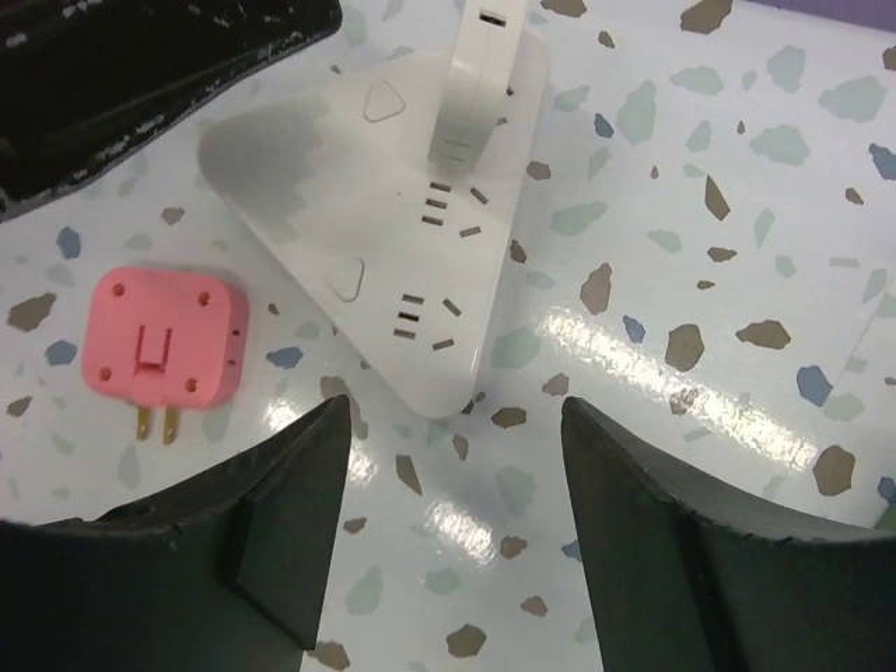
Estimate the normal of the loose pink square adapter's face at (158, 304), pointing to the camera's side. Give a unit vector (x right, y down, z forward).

(-0.14, -0.08, -0.99)

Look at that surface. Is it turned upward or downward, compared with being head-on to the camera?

up

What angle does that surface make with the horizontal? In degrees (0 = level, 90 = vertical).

1 deg

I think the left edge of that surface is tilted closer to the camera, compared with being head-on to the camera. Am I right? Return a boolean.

false

